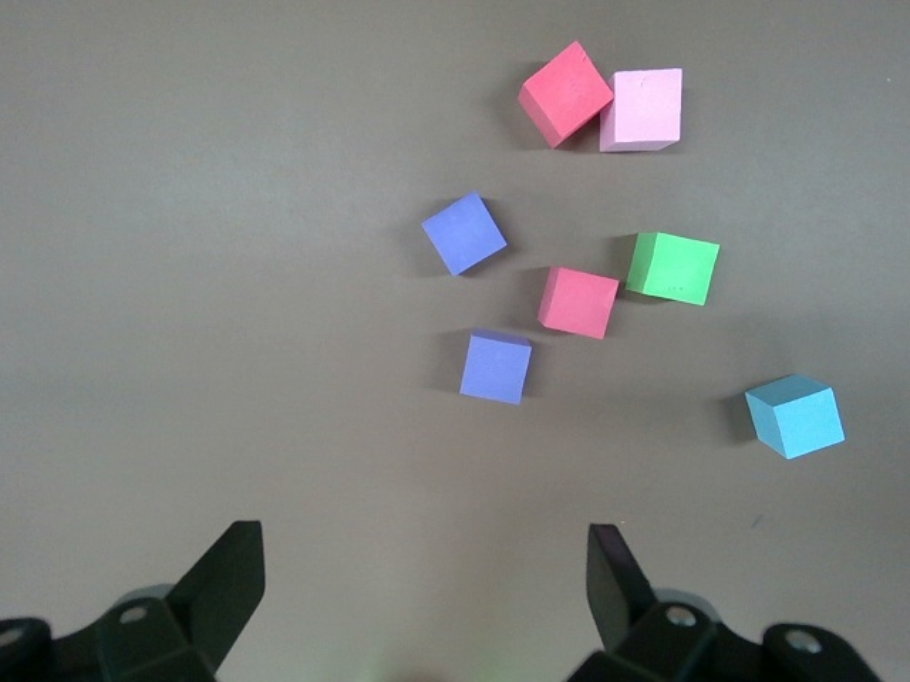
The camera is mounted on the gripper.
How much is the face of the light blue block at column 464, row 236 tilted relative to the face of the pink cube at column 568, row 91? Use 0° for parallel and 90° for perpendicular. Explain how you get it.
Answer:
Normal (right, down, forward): [-0.02, 0.17, -0.99]
Other normal: [-0.03, 0.17, -0.99]
Result: 1°
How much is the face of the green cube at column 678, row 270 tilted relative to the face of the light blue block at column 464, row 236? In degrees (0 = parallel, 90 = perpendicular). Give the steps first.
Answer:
Normal (right, down, forward): [-0.04, 0.17, -0.98]
Other normal: [-0.02, 0.17, -0.99]
Result: 1°
